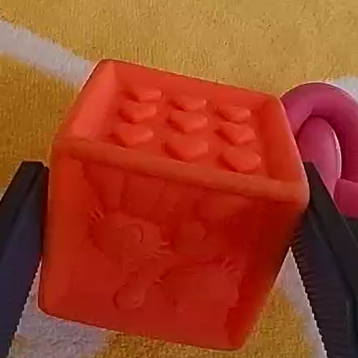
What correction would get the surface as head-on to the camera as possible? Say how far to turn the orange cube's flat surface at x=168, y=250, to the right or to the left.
turn it 3° to the right
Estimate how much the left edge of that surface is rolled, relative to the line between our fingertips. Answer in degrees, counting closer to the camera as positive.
-3
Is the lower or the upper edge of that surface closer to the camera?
the upper edge
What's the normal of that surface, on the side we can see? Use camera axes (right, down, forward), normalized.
x=-0.02, y=0.48, z=-0.88
